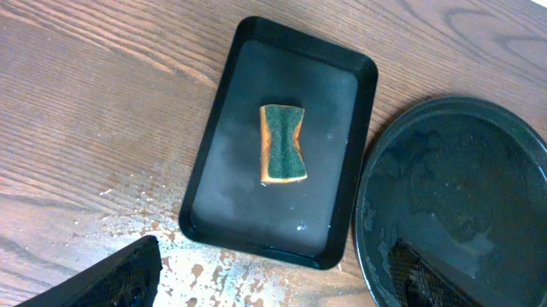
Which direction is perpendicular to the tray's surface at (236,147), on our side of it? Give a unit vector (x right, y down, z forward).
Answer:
(0.18, -0.13, -0.97)
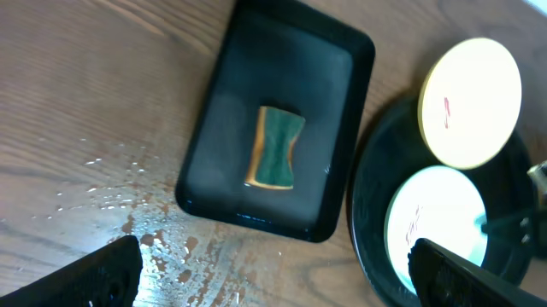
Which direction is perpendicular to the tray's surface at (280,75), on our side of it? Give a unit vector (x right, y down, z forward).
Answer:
(0.29, -0.05, -0.96)
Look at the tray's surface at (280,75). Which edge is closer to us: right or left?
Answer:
the left edge
